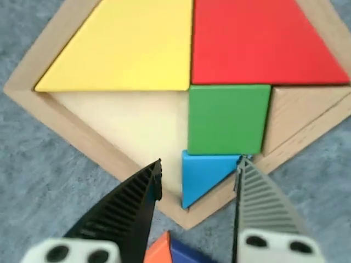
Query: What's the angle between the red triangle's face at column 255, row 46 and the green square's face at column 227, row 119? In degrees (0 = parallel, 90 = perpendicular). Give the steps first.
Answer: Normal (right, down, forward): x=0.00, y=0.40, z=-0.92
Other normal: x=-0.01, y=0.48, z=-0.88
Result: 5°
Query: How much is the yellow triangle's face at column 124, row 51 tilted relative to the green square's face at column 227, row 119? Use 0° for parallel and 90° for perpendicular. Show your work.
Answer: Normal (right, down, forward): x=-0.03, y=0.37, z=-0.93
Other normal: x=-0.01, y=0.48, z=-0.88
Result: 7°
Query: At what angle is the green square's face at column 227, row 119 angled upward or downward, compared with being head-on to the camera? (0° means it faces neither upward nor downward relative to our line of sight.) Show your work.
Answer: Normal (right, down, forward): x=-0.01, y=0.48, z=-0.88
Result: downward by 26°
